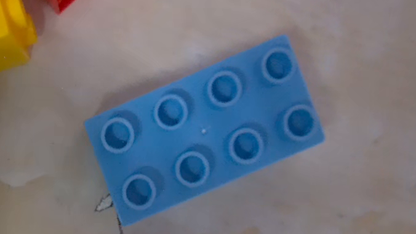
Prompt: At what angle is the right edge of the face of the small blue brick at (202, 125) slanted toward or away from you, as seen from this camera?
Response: away from me by 11°

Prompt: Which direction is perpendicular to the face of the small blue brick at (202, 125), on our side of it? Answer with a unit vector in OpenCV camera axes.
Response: x=0.20, y=-0.15, z=-0.97

